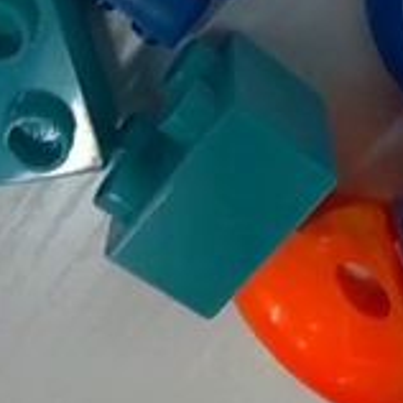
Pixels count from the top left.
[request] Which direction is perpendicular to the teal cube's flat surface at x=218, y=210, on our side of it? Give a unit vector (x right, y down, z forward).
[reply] x=-0.04, y=0.45, z=-0.89
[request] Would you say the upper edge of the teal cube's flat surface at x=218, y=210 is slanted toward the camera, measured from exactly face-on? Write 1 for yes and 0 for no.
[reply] 1
